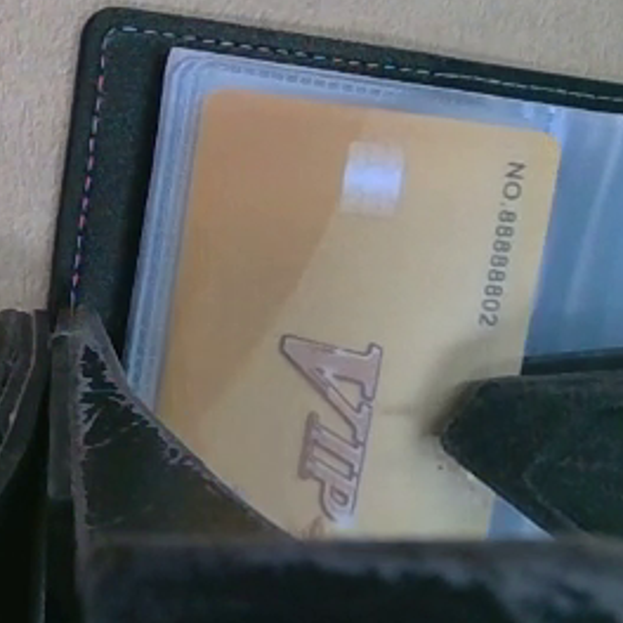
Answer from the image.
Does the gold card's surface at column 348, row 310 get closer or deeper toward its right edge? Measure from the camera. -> Deeper
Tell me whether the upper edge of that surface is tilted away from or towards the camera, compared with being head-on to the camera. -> Towards the camera
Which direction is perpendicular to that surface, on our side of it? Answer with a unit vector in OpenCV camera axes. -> (0.41, 0.24, -0.88)
